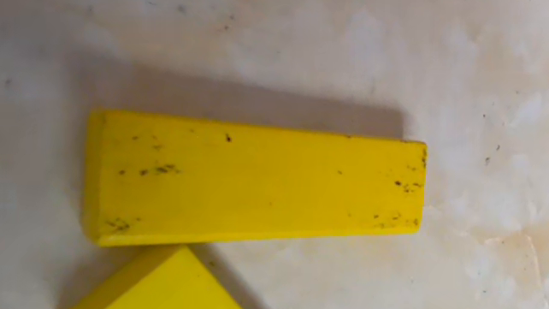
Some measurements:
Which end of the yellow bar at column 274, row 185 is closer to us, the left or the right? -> the left end
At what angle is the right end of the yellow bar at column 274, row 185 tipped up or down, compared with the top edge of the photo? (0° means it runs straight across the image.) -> down by 2 degrees
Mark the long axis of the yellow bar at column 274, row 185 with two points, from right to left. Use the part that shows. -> column 425, row 192 and column 85, row 177
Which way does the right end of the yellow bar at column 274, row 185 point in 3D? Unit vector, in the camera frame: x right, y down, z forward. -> x=0.92, y=0.06, z=0.40
